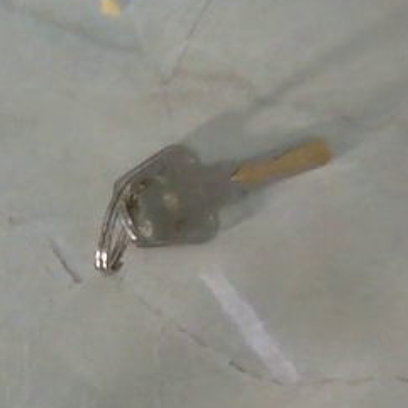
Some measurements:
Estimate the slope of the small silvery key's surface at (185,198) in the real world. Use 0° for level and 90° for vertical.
0°

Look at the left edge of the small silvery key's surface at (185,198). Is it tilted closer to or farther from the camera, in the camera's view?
farther

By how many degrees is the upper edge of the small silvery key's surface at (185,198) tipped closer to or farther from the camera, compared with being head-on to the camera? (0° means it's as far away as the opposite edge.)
6° closer

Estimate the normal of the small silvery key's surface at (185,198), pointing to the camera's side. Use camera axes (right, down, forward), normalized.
x=-0.36, y=0.10, z=-0.93

